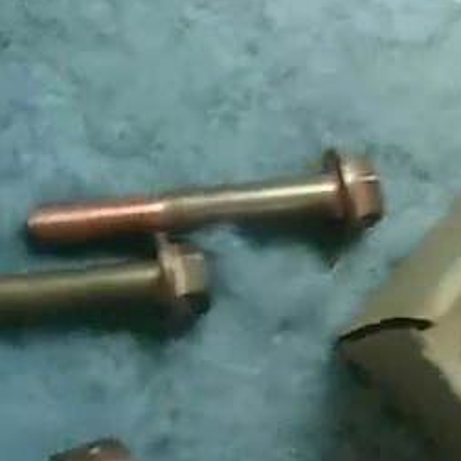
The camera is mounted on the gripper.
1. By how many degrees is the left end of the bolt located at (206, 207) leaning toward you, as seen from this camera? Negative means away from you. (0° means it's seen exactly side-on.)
5
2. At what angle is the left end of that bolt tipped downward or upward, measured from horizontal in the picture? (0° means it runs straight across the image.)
7° downward.
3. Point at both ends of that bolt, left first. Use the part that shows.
(26, 228) and (380, 185)
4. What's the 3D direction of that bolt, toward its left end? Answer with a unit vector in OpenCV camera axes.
x=-0.99, y=0.13, z=-0.11
